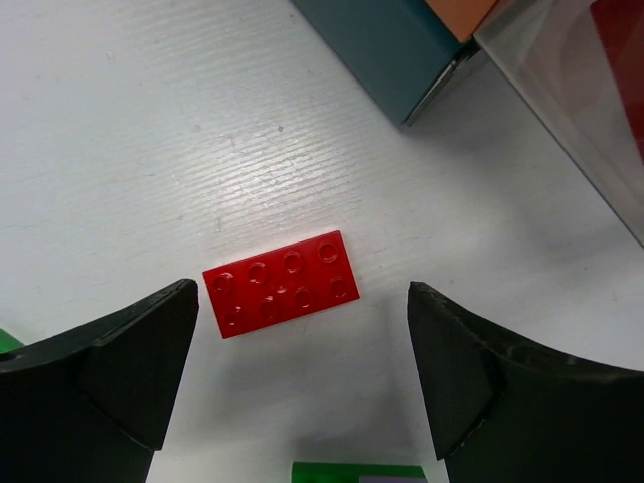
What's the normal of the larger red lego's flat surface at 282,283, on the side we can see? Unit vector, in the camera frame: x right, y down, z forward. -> [-0.05, -0.11, -0.99]
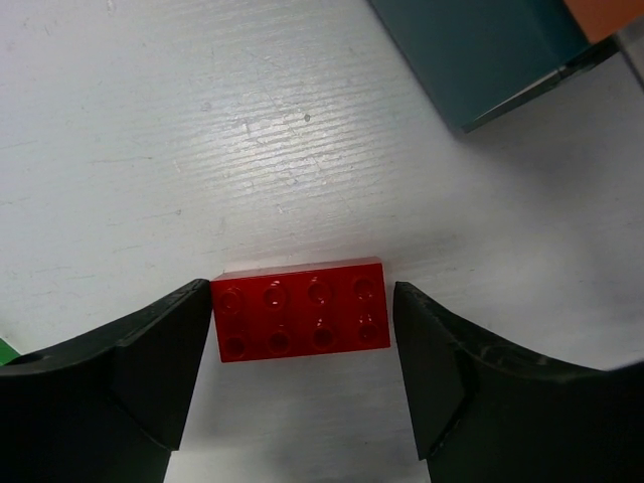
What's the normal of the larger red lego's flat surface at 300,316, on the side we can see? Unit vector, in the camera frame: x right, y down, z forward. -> [-0.04, 0.09, -1.00]
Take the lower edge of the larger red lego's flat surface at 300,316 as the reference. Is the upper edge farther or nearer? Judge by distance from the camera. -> Nearer.
